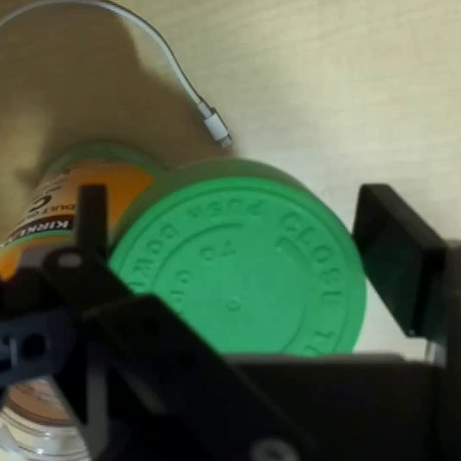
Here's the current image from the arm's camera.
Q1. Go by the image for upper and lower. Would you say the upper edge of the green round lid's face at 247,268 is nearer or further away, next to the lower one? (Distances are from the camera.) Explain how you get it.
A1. Normal (right, down, forward): [0.15, 0.31, -0.94]
Result: Nearer

